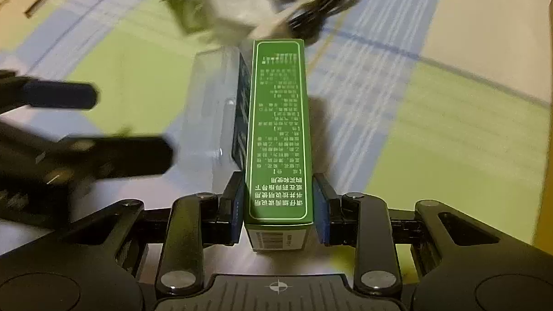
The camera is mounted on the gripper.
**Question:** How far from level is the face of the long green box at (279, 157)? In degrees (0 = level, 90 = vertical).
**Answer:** 8 degrees

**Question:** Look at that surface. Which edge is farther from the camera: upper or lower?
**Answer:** upper

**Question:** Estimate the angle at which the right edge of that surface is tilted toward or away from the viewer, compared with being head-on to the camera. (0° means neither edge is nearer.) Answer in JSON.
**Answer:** {"direction": "none", "degrees": 0}

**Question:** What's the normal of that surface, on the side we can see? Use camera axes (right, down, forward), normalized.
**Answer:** [-0.01, -0.49, -0.87]

